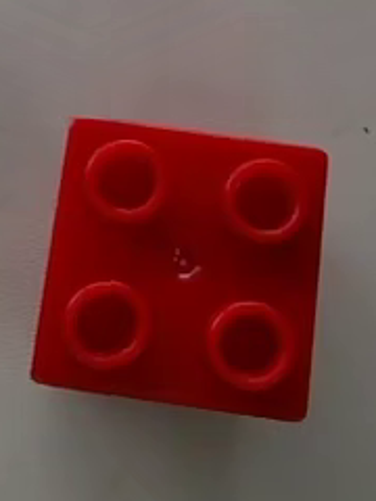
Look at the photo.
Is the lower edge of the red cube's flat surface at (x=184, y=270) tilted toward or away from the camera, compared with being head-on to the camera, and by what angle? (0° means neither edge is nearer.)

2 degrees away

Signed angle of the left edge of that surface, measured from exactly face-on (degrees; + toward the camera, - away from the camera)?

3

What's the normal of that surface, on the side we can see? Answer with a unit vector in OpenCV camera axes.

[0.06, 0.02, -1.00]

